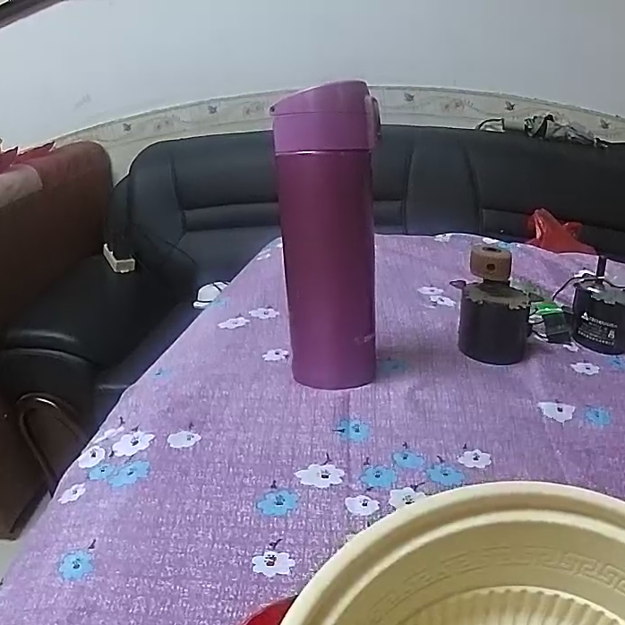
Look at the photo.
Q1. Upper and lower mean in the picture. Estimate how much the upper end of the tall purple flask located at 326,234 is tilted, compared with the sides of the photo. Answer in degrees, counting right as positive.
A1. -5

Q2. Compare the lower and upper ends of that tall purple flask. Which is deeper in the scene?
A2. lower

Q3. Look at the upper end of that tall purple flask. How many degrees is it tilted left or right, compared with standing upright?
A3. 2° left

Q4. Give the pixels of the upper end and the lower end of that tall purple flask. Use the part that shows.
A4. 311,82 and 338,390

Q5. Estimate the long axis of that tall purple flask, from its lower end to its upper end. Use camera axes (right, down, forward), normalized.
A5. x=-0.08, y=-0.95, z=-0.31

